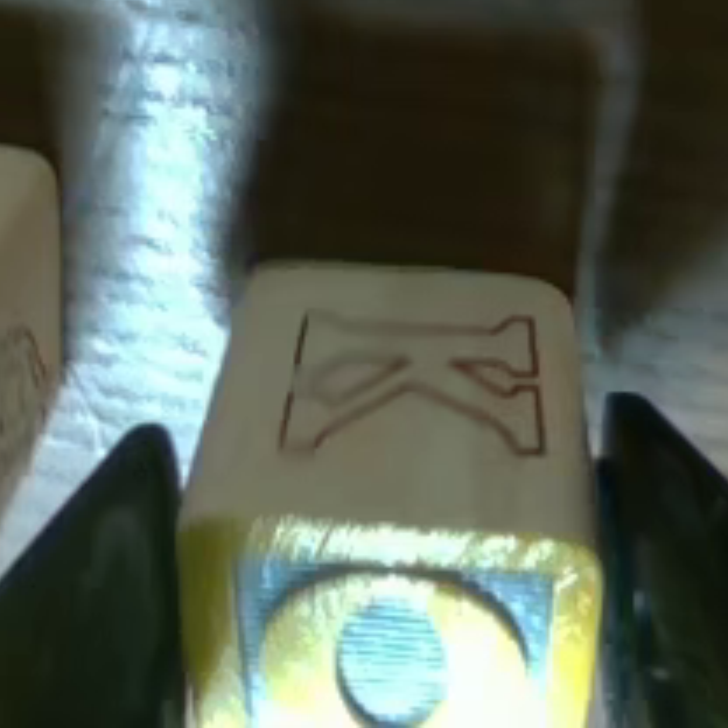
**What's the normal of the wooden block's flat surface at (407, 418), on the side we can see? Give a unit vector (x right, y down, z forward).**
x=0.03, y=-0.73, z=-0.68

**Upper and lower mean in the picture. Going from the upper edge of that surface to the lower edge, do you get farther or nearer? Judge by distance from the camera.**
nearer

